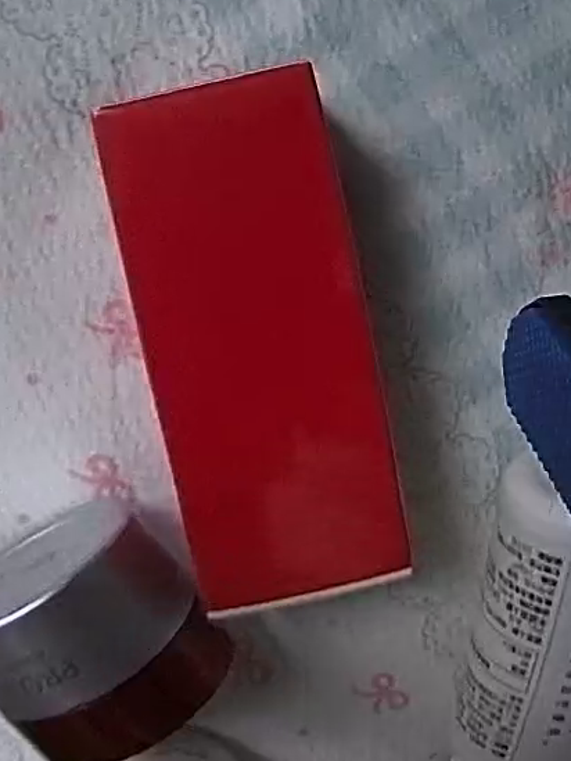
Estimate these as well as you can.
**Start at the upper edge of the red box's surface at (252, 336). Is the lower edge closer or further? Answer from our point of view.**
Further

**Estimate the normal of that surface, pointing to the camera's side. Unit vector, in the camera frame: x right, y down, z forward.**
x=0.10, y=0.26, z=-0.96

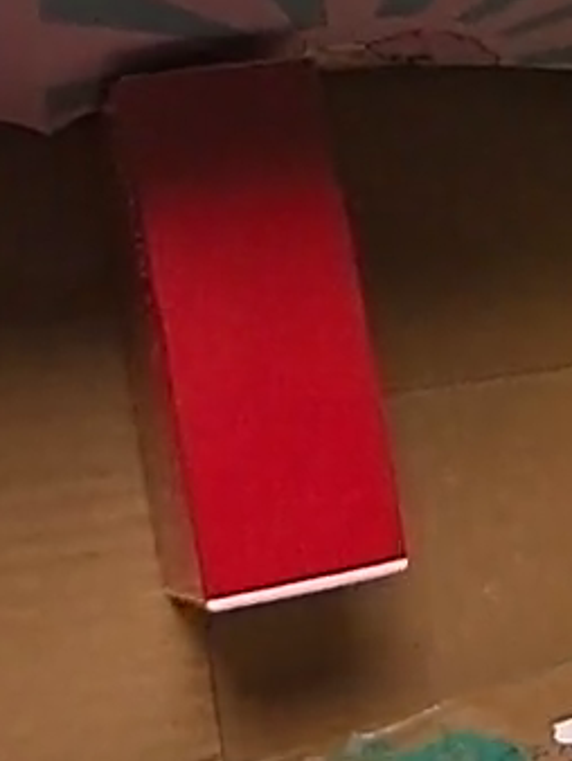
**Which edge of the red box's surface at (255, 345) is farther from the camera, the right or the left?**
Right

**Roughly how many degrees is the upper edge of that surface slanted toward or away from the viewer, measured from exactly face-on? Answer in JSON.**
{"direction": "away", "degrees": 6}

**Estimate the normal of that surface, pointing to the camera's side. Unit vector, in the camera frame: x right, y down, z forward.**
x=0.24, y=-0.08, z=-0.97

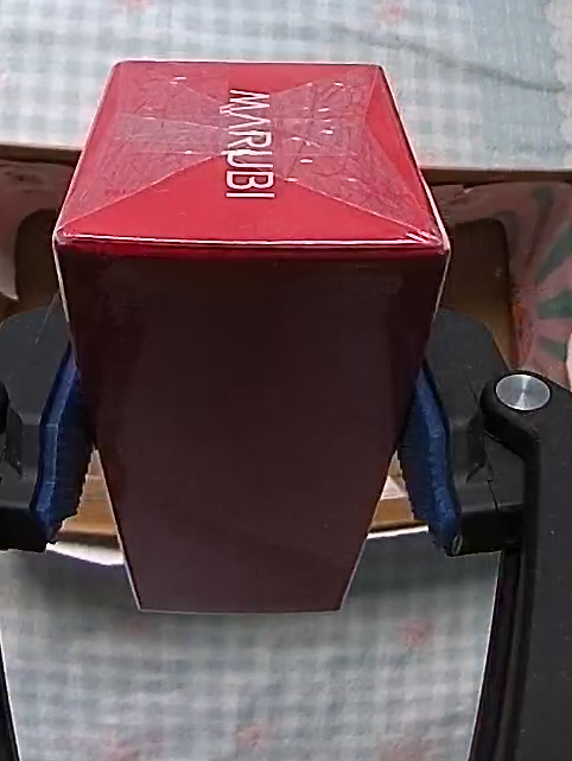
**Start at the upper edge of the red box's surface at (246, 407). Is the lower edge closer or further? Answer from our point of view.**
Further

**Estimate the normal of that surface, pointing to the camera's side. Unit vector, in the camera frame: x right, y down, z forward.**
x=0.05, y=0.76, z=-0.65

